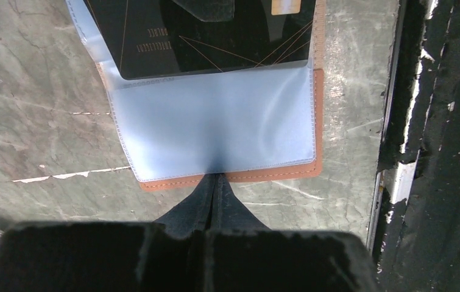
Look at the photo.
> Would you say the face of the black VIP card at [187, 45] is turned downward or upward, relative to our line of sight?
down
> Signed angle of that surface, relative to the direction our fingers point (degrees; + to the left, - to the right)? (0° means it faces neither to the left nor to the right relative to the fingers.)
1
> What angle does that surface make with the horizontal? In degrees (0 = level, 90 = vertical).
16 deg
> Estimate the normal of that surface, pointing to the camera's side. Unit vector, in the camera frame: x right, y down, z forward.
x=-0.03, y=0.70, z=-0.71
